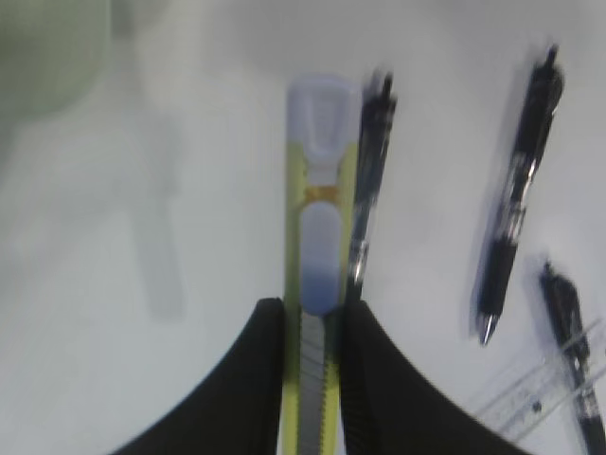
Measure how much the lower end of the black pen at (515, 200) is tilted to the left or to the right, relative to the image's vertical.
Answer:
14° to the left
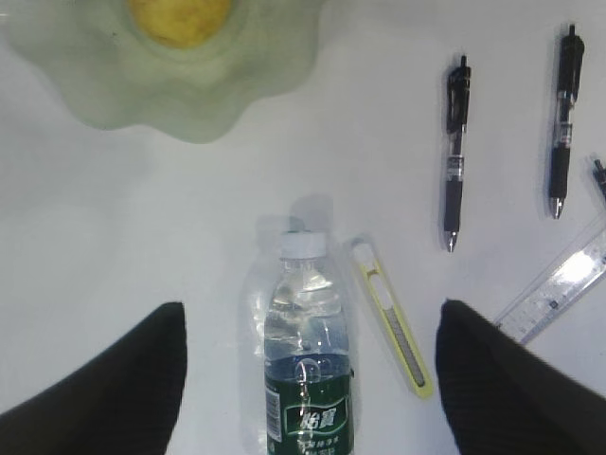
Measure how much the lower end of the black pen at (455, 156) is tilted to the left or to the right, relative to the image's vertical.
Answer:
3° to the left
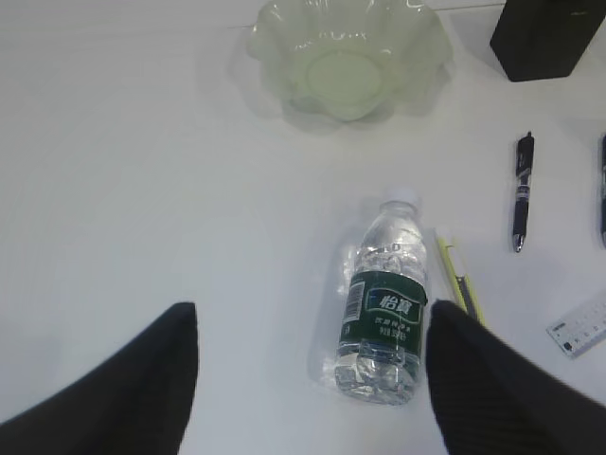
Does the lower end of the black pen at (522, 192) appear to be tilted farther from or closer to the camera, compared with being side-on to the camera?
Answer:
closer to the camera
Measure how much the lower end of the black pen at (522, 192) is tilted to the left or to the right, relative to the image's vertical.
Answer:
4° to the left
